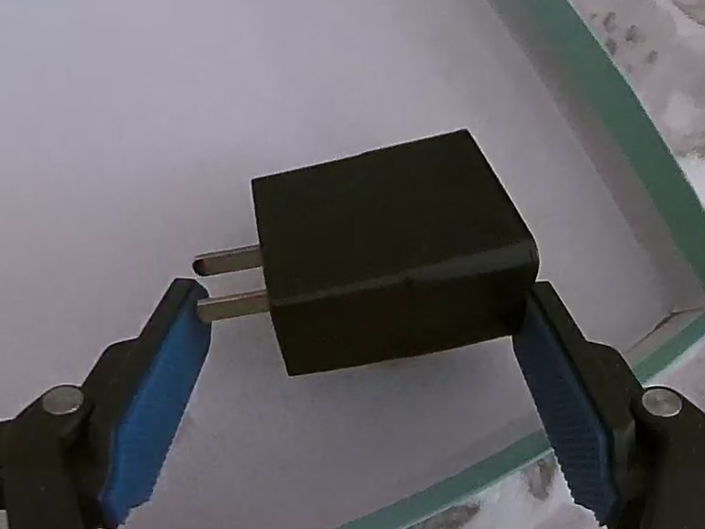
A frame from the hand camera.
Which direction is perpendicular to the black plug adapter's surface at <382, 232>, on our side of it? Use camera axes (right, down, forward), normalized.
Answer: [-0.11, -0.63, -0.77]
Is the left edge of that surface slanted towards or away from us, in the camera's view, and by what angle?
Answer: away from us by 5°
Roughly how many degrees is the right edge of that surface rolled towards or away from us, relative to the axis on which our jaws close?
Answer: towards us by 6°
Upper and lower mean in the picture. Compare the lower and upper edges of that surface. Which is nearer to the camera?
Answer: the lower edge
